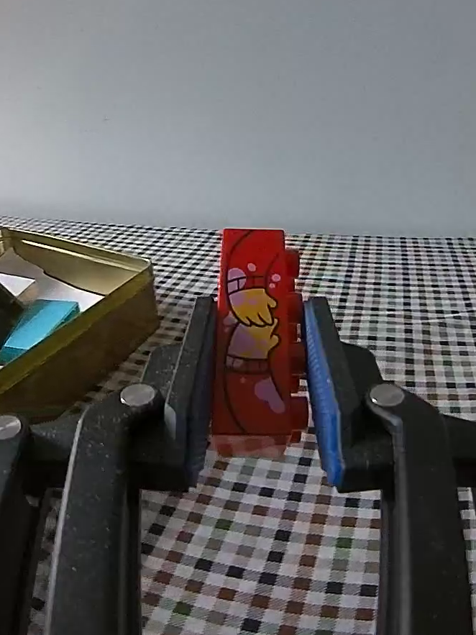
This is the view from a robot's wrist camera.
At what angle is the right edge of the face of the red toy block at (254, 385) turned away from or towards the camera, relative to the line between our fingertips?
2 degrees away from the camera
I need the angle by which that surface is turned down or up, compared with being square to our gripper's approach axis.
42 degrees up
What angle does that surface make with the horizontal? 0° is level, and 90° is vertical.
47 degrees
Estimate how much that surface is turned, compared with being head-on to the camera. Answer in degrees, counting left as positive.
-1
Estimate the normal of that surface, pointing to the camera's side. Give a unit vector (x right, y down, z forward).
[-0.01, -0.19, -0.98]
